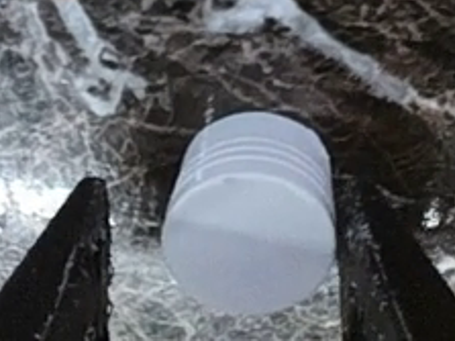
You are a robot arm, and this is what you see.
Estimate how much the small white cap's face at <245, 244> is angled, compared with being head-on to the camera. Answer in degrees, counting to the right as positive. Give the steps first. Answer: Normal (right, down, forward): (-0.10, 0.43, -0.90)
Result: -5
